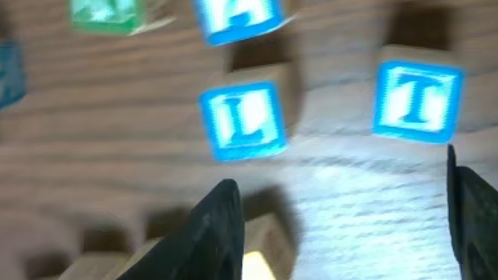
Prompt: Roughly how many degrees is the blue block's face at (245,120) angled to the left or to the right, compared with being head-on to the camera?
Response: Left by 18°

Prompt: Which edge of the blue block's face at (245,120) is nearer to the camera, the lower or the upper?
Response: Upper

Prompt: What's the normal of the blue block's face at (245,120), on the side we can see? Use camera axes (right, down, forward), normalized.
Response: x=-0.29, y=0.37, z=-0.88

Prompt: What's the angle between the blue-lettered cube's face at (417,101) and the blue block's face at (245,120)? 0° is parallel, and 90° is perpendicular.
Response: 1°

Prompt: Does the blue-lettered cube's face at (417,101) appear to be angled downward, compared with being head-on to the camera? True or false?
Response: True

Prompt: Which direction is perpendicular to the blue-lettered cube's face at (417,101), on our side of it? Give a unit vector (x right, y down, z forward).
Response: x=-0.30, y=0.39, z=-0.87

